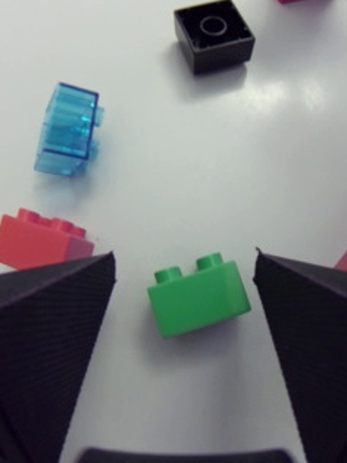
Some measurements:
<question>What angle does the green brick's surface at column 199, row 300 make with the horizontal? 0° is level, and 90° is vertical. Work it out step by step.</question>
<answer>Normal (right, down, forward): [-0.07, -0.03, -1.00]
Up: [-0.05, -0.14, -0.99]
Result: 6°</answer>
